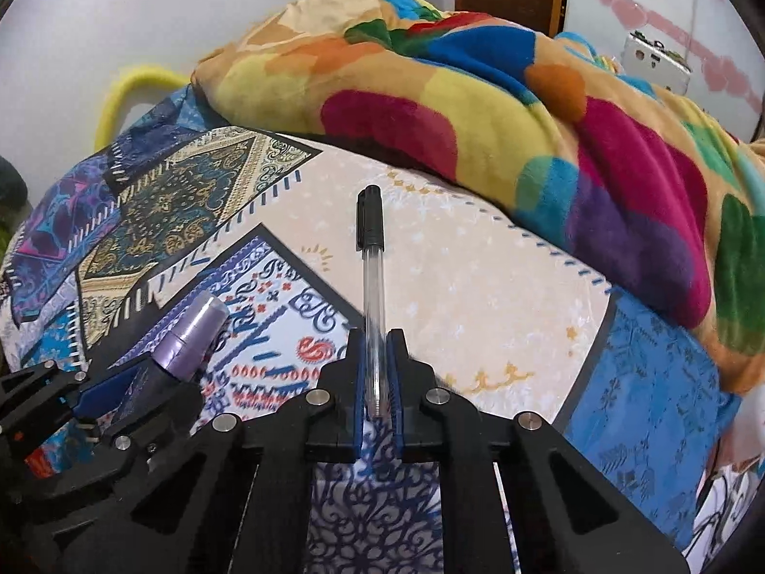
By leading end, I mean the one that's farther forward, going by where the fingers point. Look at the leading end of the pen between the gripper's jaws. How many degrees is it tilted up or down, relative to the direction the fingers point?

Up by 41°

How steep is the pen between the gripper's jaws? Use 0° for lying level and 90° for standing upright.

0°

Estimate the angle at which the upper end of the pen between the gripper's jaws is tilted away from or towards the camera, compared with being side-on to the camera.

Away from the camera by 33°

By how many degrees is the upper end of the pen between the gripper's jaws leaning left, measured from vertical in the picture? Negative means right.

3

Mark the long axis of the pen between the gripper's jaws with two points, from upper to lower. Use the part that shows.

column 368, row 185 and column 378, row 417

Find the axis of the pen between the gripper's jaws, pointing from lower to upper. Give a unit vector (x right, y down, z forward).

(-0.06, -0.86, 0.51)

